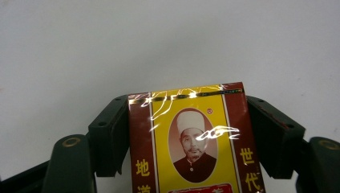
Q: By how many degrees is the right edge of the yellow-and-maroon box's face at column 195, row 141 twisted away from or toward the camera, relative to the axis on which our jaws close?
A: 1° toward
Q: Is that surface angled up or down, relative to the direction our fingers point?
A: up
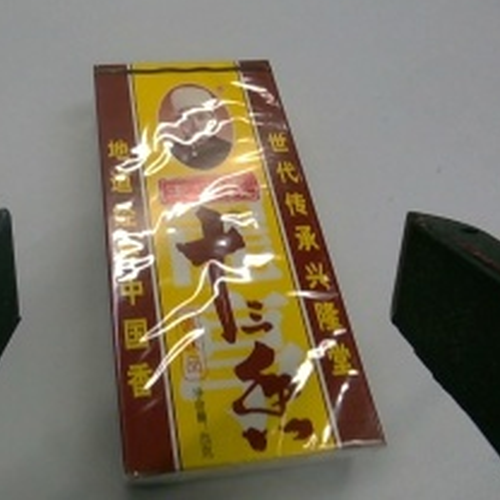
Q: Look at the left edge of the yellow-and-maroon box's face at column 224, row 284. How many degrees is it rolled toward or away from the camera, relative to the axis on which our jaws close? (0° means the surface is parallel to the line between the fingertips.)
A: 4° toward
